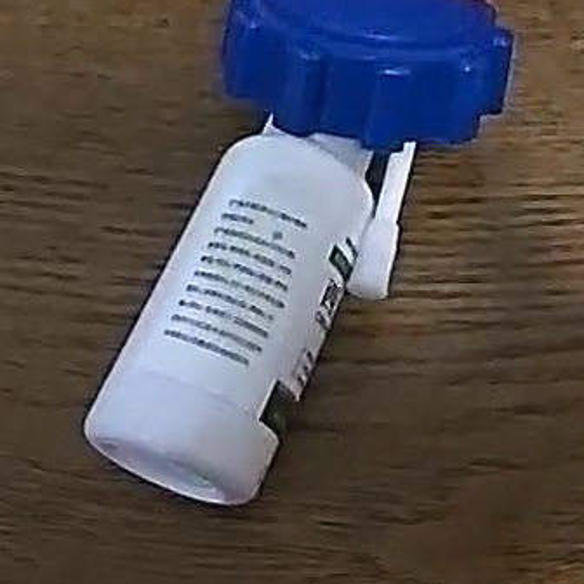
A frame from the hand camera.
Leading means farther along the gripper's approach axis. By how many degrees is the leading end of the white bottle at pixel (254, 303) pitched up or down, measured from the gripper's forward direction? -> 23° up
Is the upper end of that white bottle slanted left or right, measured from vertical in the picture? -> Right
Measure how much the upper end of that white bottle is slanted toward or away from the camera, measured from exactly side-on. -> 23° away
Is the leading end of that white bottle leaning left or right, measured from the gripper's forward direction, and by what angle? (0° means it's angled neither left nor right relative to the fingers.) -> 26° right
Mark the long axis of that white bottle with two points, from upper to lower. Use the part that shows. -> (346, 116) and (156, 484)
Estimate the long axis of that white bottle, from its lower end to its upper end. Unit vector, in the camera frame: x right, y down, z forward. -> (0.39, -0.83, 0.40)
